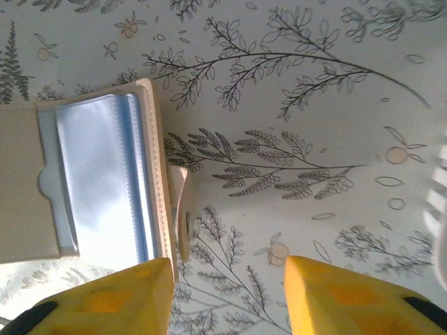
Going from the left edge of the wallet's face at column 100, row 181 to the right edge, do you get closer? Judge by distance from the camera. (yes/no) yes
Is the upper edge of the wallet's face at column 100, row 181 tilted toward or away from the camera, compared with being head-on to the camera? toward
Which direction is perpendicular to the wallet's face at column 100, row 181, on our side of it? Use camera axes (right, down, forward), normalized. x=-0.48, y=0.21, z=-0.85
